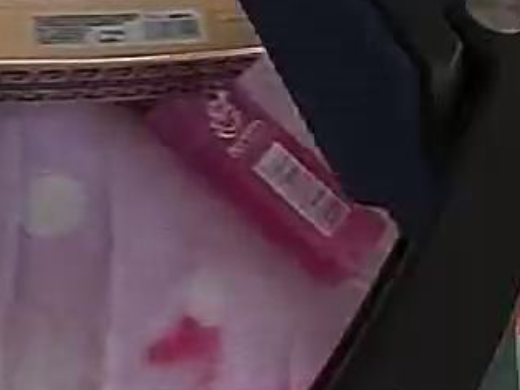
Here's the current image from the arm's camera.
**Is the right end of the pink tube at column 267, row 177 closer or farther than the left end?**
farther

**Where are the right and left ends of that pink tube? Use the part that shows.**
column 369, row 270 and column 165, row 80

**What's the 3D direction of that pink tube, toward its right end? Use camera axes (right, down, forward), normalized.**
(0.68, 0.67, 0.29)

